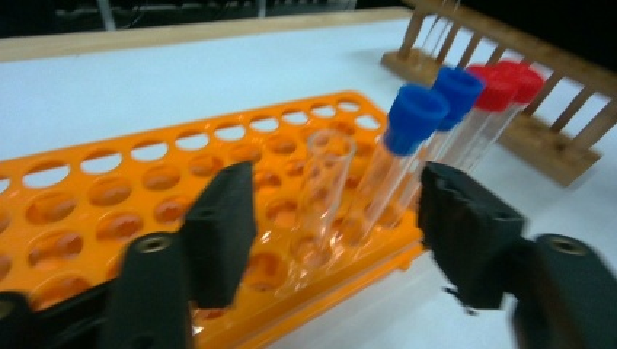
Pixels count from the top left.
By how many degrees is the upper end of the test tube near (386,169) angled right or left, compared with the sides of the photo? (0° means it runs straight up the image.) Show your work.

Ends: upper (430,89); lower (345,244)
Result: Right by 29 degrees.

